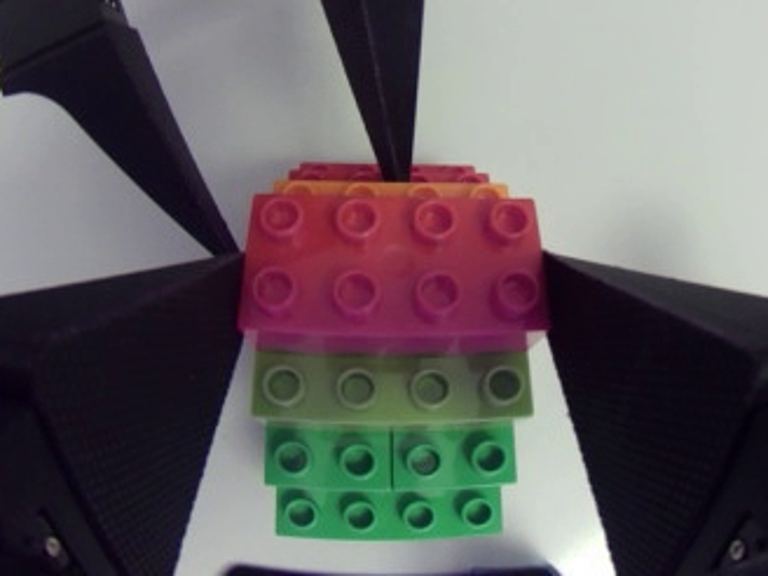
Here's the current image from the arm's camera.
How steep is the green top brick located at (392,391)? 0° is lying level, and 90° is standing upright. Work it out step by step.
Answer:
Ends: right (530,384); left (254,386)
Axis, left to right (right, down, forward): x=1.00, y=0.00, z=0.03
Up: x=-0.02, y=-0.21, z=-0.98
Result: 3 degrees
